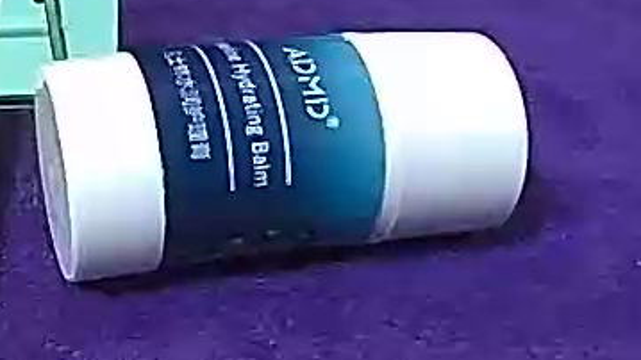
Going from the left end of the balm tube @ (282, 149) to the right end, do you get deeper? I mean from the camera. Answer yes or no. Yes.
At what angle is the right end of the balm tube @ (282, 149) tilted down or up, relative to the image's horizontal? Up by 4 deg.
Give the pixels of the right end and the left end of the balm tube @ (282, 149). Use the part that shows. (526, 137) and (40, 175)
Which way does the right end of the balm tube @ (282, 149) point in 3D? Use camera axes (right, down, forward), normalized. [0.93, -0.08, 0.35]
